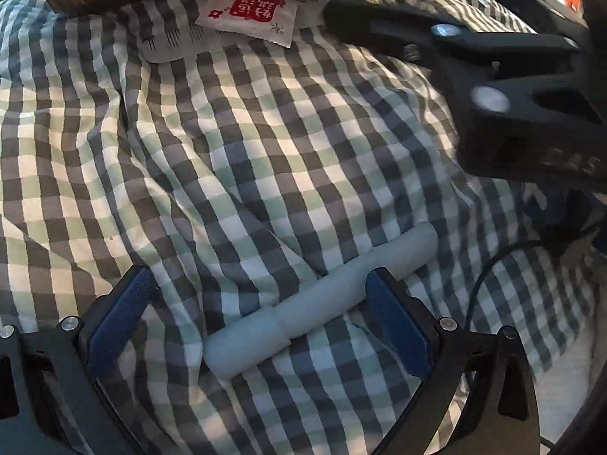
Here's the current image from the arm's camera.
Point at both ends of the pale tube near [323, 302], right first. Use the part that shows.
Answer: [432, 225] and [203, 358]
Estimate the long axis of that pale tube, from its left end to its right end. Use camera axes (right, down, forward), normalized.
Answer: x=0.86, y=-0.45, z=0.25
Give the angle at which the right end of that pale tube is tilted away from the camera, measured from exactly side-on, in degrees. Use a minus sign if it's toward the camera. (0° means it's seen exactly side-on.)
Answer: 13
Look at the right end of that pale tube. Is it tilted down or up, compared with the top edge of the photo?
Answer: Up.
